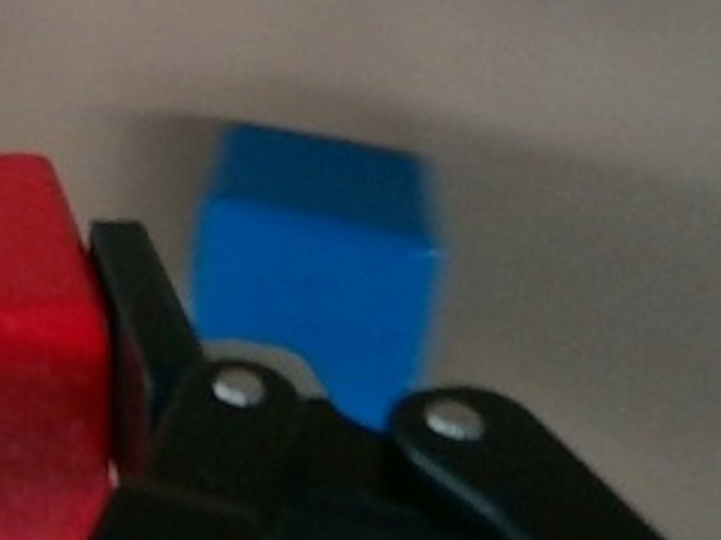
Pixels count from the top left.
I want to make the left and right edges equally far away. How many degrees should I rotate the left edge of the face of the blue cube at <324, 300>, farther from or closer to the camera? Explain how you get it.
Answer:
Normal (right, down, forward): [-0.01, 0.45, -0.89]
Result: Turn it closer to the camera by 3 degrees.
